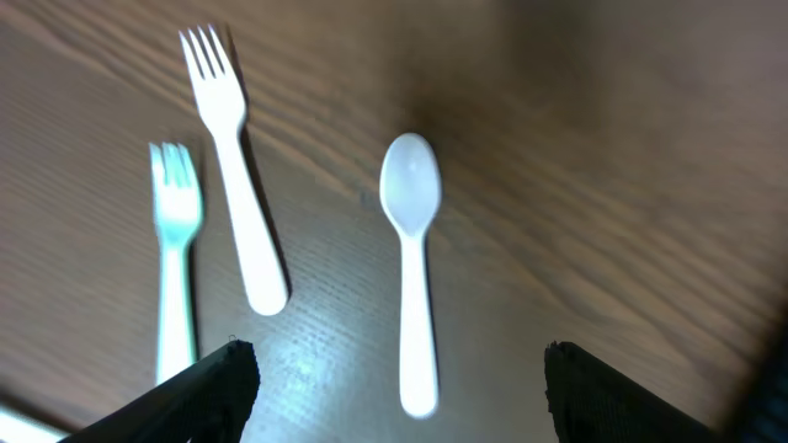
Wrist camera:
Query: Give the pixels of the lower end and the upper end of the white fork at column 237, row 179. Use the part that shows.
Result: column 273, row 314 and column 198, row 27
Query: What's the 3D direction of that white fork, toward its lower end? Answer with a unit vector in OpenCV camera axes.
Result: [0.25, 0.97, 0.02]
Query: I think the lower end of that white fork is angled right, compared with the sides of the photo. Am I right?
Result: Yes
